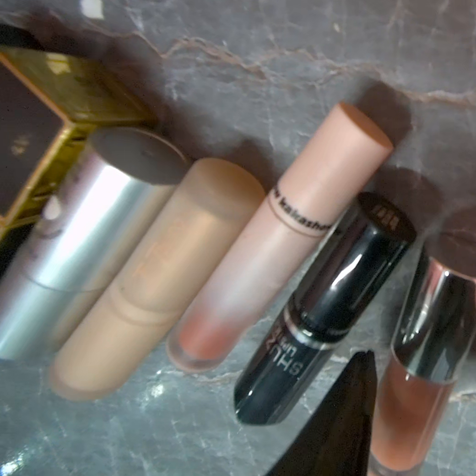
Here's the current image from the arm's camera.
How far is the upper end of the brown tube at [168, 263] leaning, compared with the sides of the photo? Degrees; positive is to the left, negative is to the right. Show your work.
Ends: upper [237, 166]; lower [72, 399]
Result: -35
